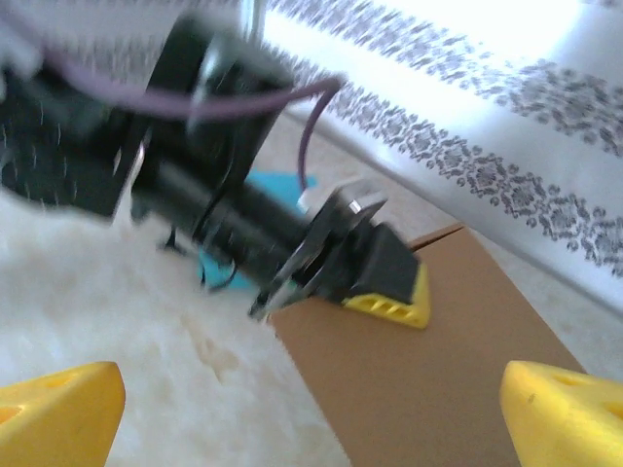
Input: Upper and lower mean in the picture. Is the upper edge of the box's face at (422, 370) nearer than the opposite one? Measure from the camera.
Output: no
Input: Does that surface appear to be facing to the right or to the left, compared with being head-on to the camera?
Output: right
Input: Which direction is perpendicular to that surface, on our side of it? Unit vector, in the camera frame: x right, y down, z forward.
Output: [0.33, -0.58, -0.75]
